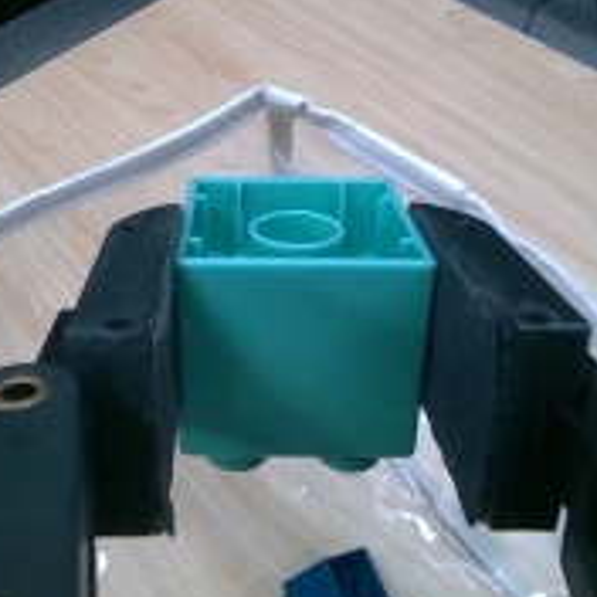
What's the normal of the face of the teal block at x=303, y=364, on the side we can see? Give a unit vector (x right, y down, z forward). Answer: [0.04, 0.42, -0.90]
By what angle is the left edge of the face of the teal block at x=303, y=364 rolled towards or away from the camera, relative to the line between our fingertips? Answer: away from the camera by 3 degrees
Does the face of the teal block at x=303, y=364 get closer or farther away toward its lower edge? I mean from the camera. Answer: farther away
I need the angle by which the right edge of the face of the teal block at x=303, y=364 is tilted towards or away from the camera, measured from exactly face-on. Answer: away from the camera by 3 degrees
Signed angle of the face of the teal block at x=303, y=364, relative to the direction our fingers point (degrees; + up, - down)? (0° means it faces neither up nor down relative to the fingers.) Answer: 0
